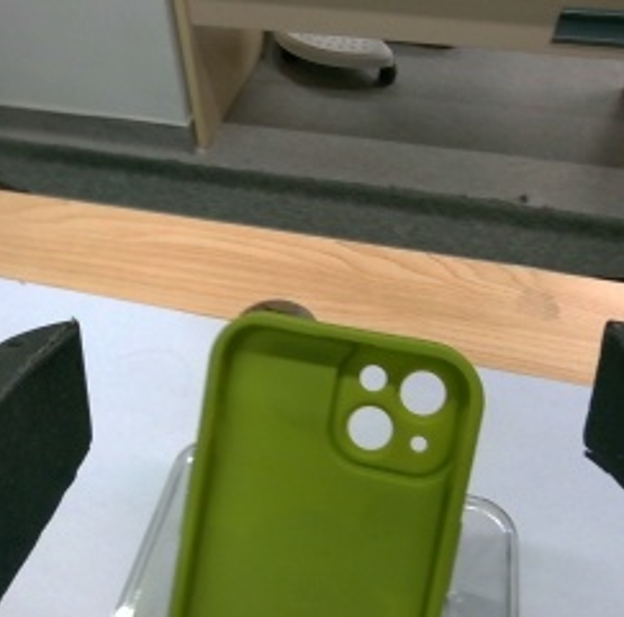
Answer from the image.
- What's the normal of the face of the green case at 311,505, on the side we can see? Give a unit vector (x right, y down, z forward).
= x=-0.04, y=-0.04, z=-1.00
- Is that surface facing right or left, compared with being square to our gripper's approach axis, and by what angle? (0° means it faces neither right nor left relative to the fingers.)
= 6° left
